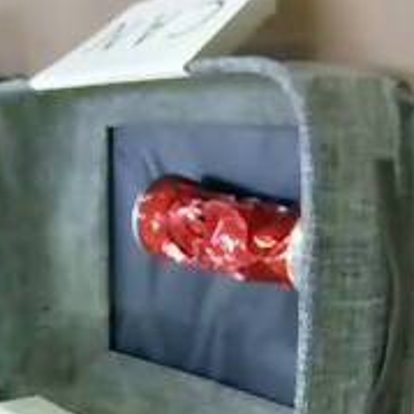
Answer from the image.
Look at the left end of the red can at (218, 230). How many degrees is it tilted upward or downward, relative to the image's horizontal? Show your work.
Ends: left (135, 207); right (301, 255)
Result: Up by 16 deg.
